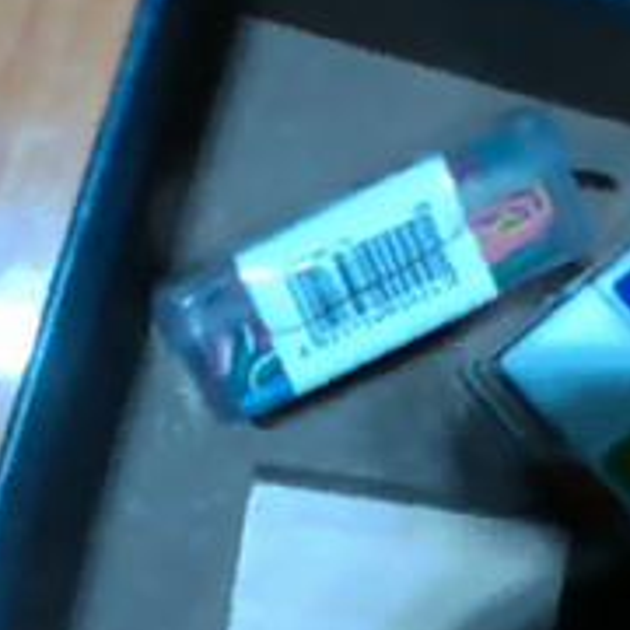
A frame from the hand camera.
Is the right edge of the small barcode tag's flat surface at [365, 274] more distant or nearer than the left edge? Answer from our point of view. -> More distant
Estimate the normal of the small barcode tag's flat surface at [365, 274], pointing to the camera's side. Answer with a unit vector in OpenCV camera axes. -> [0.15, 0.00, -0.99]
